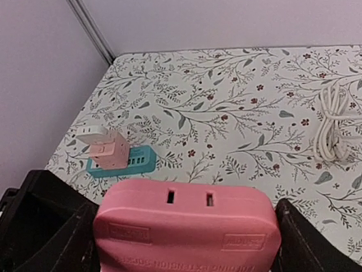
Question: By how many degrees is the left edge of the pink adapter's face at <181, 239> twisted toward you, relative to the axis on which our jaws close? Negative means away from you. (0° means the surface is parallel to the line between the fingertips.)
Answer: -2

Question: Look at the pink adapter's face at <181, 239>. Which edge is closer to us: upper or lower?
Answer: upper

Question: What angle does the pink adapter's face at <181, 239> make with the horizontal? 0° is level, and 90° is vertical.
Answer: 62 deg

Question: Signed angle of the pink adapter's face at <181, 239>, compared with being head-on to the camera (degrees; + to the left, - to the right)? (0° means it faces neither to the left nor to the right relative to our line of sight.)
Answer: 3

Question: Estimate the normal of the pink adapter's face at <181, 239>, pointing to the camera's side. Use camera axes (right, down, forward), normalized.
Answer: (-0.04, 0.42, -0.91)

